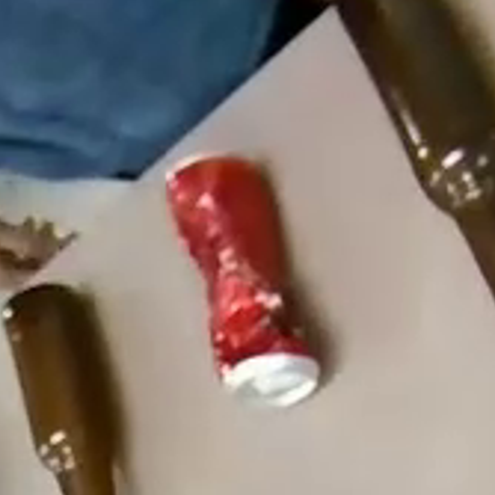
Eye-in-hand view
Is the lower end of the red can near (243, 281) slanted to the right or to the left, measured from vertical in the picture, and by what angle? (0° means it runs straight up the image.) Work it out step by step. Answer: Ends: lower (271, 409); upper (210, 155)
Result: 13 degrees right
